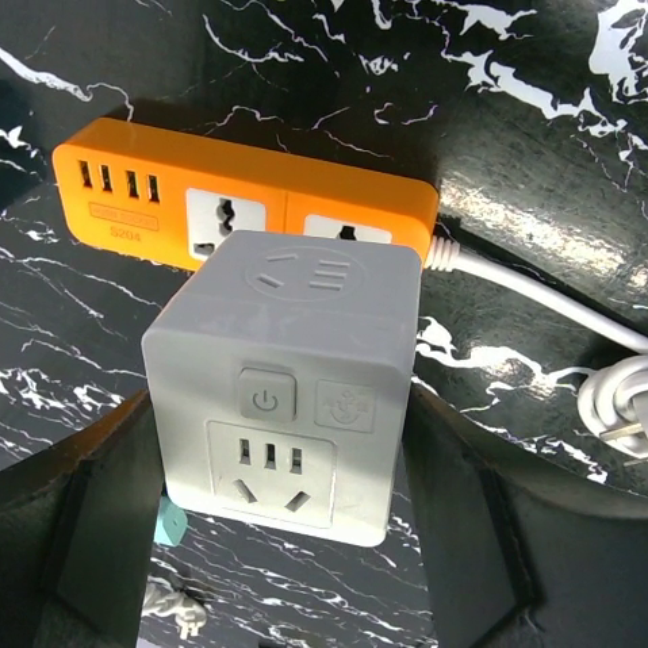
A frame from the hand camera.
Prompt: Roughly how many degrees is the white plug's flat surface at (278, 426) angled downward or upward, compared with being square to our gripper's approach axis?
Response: upward by 21°

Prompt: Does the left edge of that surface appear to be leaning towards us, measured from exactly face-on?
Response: no

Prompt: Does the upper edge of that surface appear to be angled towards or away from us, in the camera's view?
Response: towards us

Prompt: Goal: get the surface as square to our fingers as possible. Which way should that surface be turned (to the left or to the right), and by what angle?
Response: turn it to the right by 13°

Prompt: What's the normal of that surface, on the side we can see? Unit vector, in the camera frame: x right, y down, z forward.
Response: (-0.16, 0.47, -0.87)

